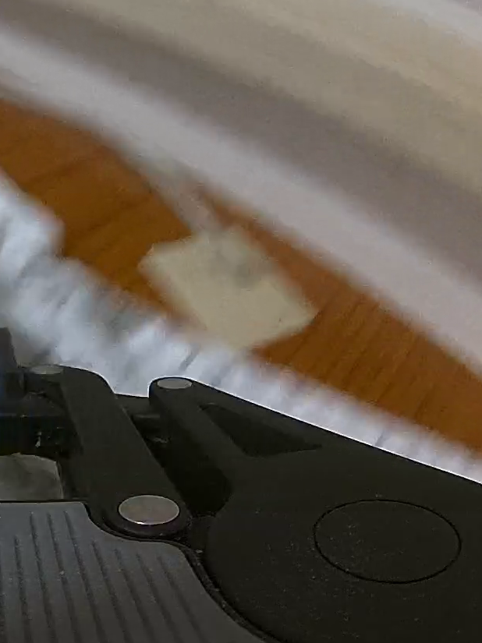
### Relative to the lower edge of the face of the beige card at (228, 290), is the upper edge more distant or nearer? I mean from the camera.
more distant

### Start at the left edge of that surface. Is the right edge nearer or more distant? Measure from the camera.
more distant

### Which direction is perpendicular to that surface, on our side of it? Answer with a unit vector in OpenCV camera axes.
x=0.27, y=-0.65, z=-0.71

